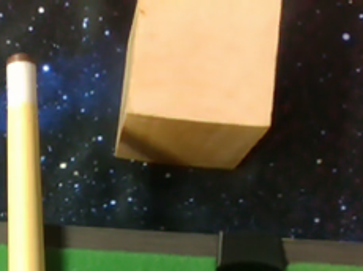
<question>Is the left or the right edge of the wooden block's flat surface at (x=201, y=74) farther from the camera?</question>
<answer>Right</answer>
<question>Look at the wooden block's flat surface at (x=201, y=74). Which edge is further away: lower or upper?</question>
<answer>Upper</answer>
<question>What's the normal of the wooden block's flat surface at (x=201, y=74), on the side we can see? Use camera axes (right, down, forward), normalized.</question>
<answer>[0.14, -0.30, -0.94]</answer>
